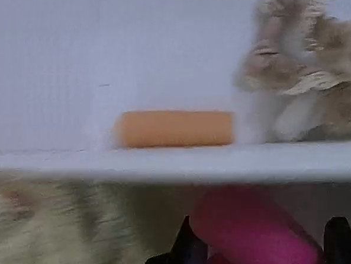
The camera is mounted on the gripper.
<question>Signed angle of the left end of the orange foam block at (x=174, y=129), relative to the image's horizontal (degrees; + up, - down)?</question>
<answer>-1</answer>
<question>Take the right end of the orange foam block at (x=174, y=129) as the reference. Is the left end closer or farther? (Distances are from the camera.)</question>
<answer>Farther.</answer>
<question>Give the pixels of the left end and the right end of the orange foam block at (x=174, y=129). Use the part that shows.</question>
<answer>(x=113, y=130) and (x=234, y=128)</answer>
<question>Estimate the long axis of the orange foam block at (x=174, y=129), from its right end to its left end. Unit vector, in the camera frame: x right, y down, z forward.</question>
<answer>(-0.98, 0.01, 0.19)</answer>
